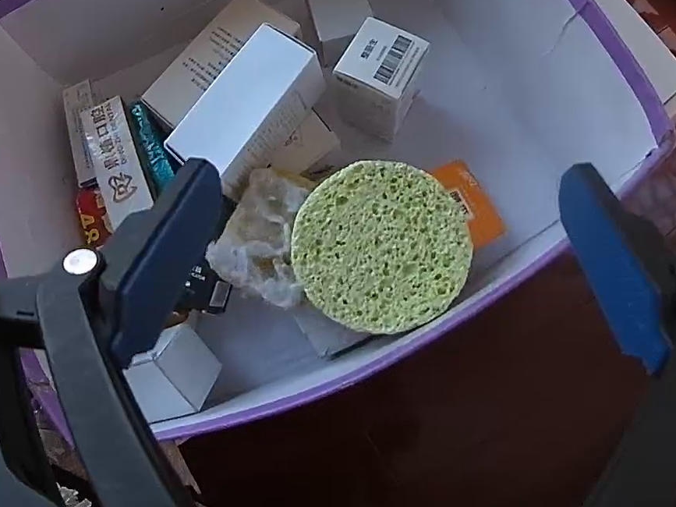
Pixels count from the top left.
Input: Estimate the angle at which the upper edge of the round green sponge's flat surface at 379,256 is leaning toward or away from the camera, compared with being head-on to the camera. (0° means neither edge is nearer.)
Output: away by 4 degrees
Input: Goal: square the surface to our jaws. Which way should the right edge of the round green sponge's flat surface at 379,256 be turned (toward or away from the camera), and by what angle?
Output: turn it toward the camera by 4 degrees
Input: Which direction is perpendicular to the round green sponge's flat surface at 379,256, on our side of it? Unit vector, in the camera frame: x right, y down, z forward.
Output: x=-0.02, y=-0.07, z=-1.00
